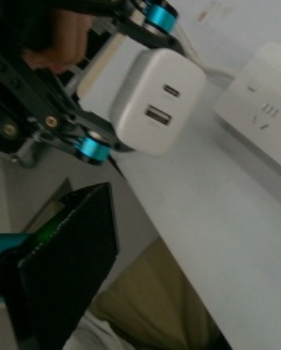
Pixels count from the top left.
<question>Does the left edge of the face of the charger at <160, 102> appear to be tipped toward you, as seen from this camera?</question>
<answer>Yep.</answer>
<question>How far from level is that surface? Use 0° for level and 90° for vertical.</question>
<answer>67°.</answer>
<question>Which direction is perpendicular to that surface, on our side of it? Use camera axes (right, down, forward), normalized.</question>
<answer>(0.10, 0.31, -0.95)</answer>
